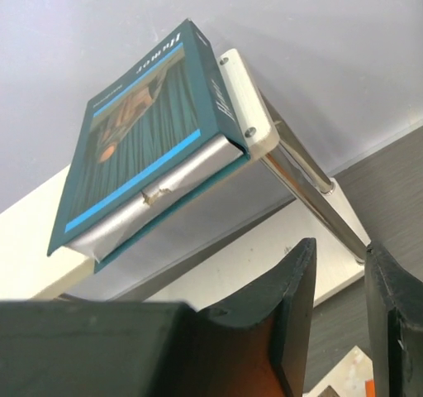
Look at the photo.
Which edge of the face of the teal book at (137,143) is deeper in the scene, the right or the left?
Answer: left
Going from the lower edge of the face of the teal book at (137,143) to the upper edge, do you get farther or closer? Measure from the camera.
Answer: farther
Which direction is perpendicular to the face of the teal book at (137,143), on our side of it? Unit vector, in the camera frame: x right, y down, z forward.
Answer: [-0.67, -0.51, -0.54]
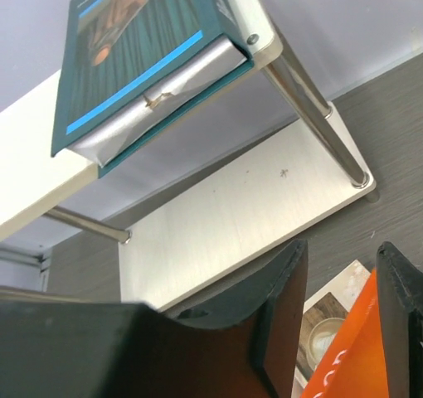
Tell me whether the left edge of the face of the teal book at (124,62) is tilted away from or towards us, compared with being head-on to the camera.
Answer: away
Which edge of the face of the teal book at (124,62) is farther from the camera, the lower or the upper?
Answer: upper
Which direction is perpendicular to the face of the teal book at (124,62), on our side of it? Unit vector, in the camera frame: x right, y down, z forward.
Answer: [-0.66, -0.39, -0.64]
